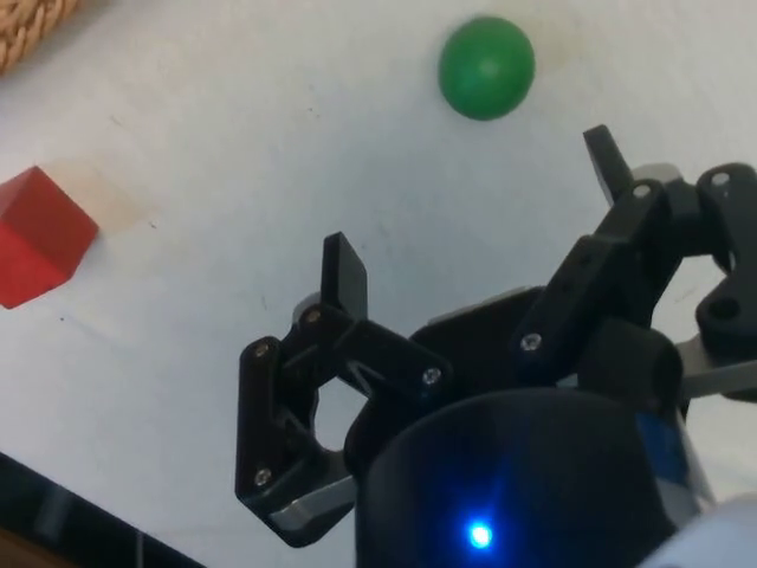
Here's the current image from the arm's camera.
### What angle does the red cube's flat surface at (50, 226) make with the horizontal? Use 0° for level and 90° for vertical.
90°

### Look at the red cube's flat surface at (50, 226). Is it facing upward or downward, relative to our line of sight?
Upward

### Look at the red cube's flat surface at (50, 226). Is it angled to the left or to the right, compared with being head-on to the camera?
To the right

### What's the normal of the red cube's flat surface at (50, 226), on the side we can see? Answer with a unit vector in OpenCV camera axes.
(0.87, -0.34, -0.35)

